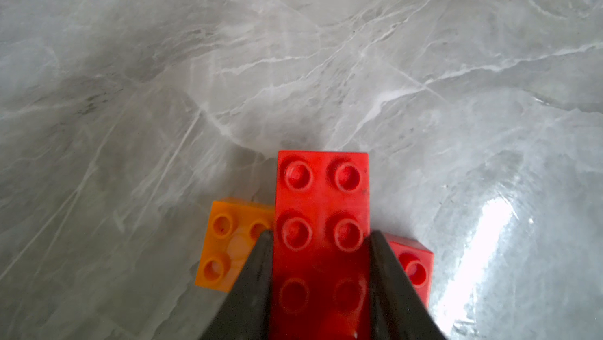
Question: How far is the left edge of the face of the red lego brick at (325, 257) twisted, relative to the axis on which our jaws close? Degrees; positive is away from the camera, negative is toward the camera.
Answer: -2

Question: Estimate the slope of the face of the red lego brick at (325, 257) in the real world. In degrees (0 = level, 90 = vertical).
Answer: 5°

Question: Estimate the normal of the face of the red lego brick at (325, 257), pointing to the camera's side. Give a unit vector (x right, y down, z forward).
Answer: x=-0.02, y=-0.05, z=-1.00

